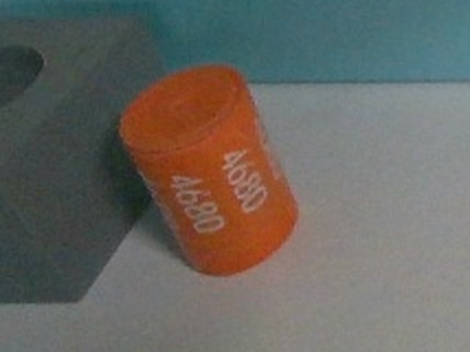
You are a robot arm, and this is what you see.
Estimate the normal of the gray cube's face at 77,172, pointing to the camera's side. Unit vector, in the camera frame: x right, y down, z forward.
[0.86, 0.06, -0.51]

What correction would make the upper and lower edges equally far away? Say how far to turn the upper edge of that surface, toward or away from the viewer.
Turn it 7 deg away from the viewer

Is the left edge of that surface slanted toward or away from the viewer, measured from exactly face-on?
Toward

